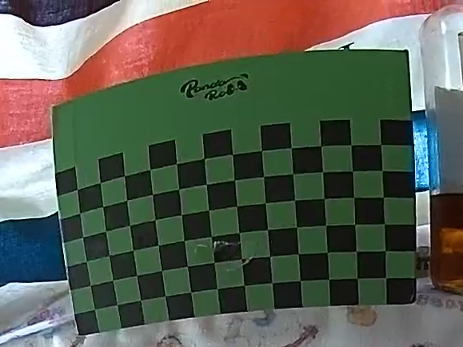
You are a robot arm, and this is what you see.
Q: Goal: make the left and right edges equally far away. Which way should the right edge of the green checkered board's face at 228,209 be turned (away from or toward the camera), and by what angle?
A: Turn it away from the camera by 12°.
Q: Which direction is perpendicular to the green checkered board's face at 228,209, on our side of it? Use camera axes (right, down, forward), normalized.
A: x=-0.20, y=-0.10, z=-0.98
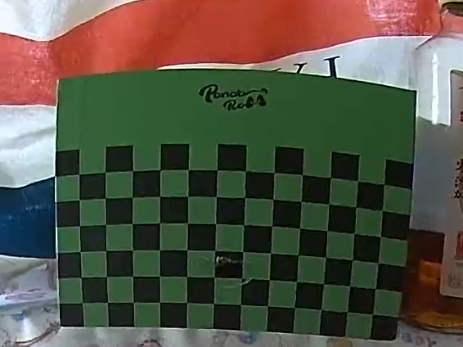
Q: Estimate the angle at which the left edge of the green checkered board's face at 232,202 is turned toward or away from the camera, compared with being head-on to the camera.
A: Away by 1°.
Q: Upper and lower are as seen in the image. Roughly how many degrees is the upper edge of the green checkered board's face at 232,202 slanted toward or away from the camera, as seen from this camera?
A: 0°.
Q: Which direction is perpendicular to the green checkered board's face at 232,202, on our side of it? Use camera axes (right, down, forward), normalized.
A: x=-0.01, y=-0.06, z=-1.00
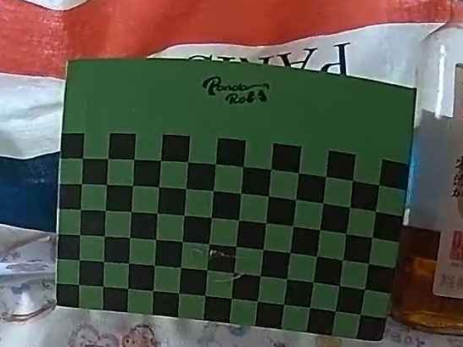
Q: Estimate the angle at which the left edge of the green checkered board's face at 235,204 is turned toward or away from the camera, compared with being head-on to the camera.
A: Away by 2°.
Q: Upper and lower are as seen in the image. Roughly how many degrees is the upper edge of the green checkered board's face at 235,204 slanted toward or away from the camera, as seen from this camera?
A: Toward by 3°.
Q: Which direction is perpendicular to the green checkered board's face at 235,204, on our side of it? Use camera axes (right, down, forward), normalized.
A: x=-0.04, y=0.00, z=-1.00
